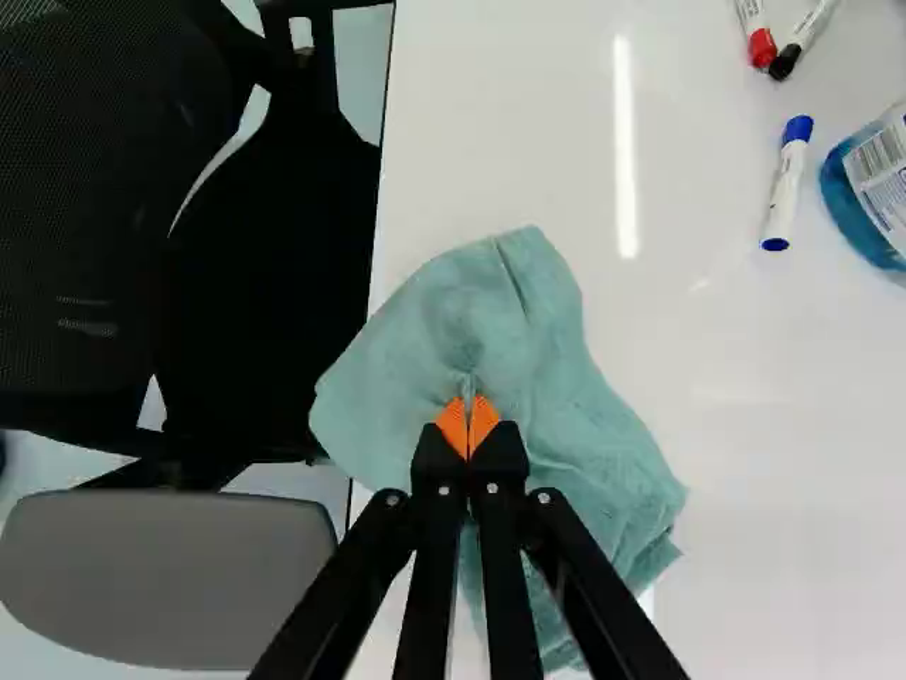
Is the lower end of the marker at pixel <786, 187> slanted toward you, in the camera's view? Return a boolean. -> True
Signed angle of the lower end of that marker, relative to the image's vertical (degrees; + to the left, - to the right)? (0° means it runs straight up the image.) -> 12
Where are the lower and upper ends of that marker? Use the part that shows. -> <771, 251> and <800, 115>
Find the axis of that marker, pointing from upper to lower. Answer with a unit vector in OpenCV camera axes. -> (-0.39, 0.90, -0.19)
